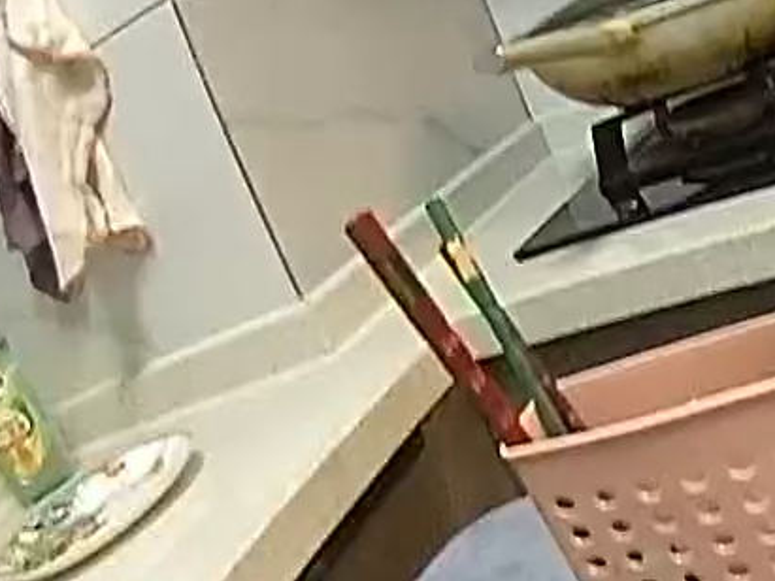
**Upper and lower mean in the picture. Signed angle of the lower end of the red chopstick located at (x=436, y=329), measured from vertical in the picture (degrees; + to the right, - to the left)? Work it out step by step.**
Ends: lower (x=521, y=441); upper (x=353, y=215)
Result: 37

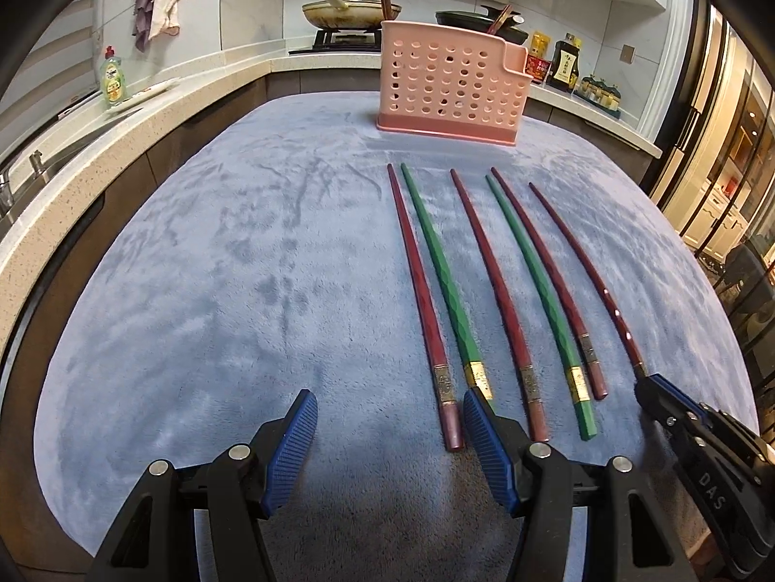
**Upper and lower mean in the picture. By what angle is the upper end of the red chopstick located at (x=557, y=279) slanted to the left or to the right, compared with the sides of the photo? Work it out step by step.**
Ends: upper (x=492, y=168); lower (x=602, y=398)
Result: 26° to the left.

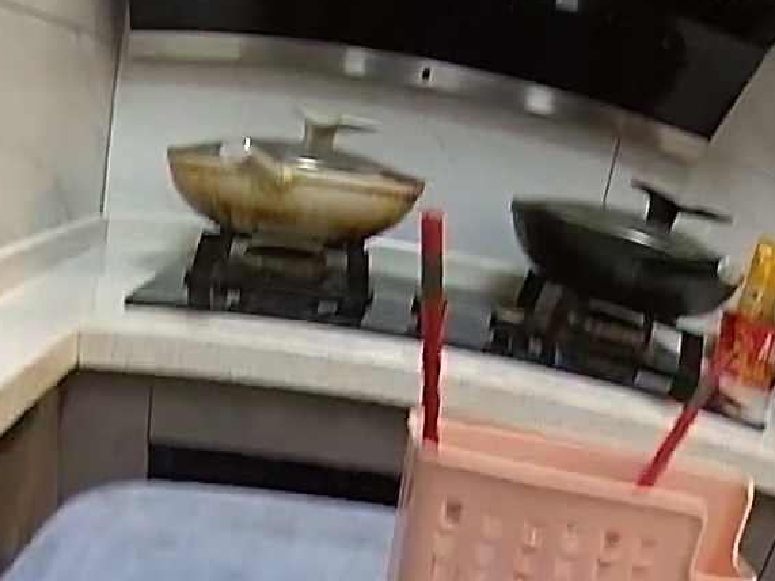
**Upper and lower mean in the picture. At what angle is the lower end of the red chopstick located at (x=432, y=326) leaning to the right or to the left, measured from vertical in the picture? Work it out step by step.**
Ends: lower (x=430, y=443); upper (x=433, y=210)
Result: 1° to the left.

